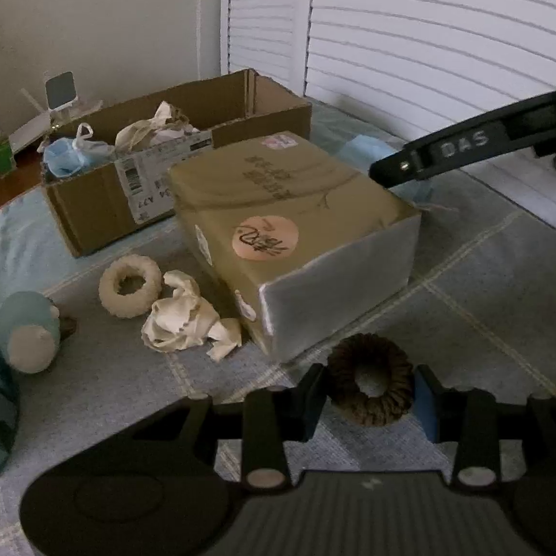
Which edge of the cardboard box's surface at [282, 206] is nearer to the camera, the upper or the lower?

Lower.

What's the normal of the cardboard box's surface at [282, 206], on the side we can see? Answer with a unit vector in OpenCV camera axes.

x=-0.06, y=-0.69, z=-0.72

